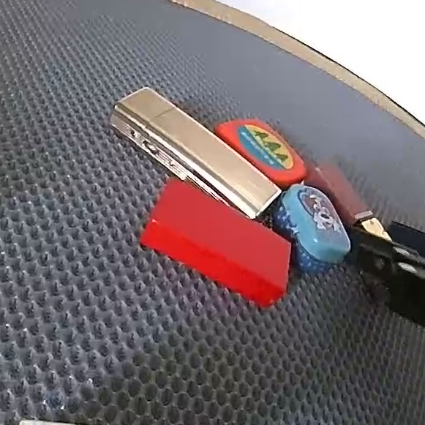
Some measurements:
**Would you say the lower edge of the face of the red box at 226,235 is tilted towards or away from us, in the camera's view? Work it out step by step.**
Normal (right, down, forward): (0.43, -0.59, -0.69)
Result: towards

